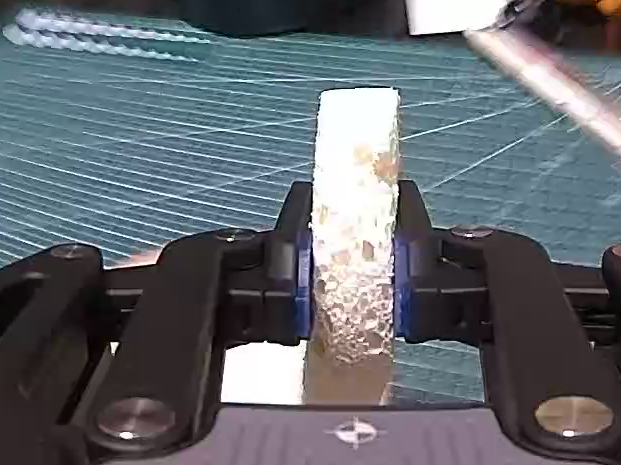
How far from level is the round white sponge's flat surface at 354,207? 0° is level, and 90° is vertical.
23°.
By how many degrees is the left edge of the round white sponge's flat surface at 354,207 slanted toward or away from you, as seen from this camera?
Away by 5°.
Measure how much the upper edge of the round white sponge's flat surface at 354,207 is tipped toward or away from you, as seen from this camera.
Away by 17°.
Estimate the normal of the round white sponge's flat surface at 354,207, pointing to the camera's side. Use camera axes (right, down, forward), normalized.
[-0.13, -0.26, -0.96]
